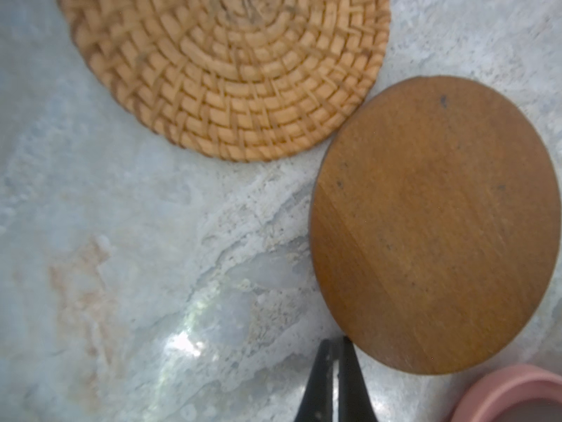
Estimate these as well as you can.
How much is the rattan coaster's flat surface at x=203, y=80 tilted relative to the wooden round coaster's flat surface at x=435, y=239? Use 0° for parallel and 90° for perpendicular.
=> 2°.
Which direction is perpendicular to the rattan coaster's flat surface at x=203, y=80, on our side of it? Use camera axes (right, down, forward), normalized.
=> (-0.04, 0.08, -1.00)
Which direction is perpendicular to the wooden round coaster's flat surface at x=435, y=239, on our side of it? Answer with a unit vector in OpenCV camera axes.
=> (-0.08, 0.07, -0.99)
